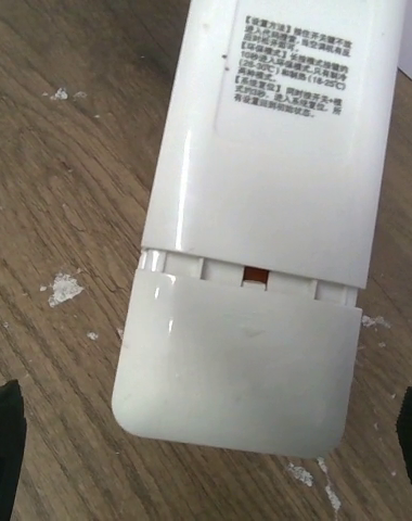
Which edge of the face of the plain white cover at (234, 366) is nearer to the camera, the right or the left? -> Left
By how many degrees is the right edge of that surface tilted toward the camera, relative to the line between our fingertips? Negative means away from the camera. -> -7
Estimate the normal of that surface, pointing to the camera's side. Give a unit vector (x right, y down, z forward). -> [0.08, -0.02, -1.00]
